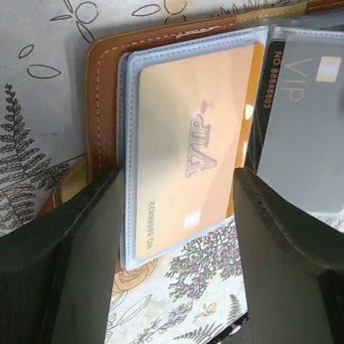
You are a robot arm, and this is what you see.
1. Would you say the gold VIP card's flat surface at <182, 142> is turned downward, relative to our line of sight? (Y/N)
Y
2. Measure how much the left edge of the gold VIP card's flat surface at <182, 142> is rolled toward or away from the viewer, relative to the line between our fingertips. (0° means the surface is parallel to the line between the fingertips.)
Toward by 36°.
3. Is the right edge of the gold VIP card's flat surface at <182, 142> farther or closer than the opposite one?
Farther.
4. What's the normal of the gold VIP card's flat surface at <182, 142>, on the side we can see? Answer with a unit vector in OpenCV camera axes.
(0.57, 0.53, -0.63)
